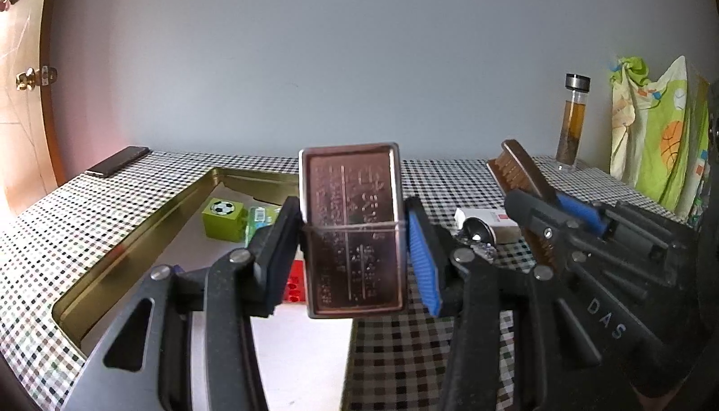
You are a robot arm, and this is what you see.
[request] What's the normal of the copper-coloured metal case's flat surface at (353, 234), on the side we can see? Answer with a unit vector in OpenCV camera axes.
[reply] [0.02, -0.03, -1.00]
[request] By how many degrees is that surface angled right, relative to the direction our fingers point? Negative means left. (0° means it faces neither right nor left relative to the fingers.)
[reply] -2
